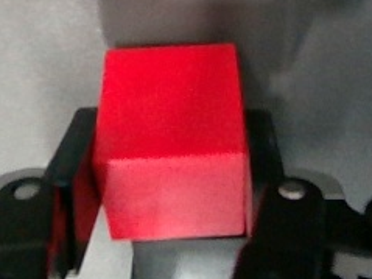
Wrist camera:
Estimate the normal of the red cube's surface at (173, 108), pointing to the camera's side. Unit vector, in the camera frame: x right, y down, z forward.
(-0.06, -0.58, -0.81)
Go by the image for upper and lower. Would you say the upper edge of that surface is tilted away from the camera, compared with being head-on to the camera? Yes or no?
yes
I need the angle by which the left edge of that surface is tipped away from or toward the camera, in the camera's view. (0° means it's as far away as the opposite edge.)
5° away
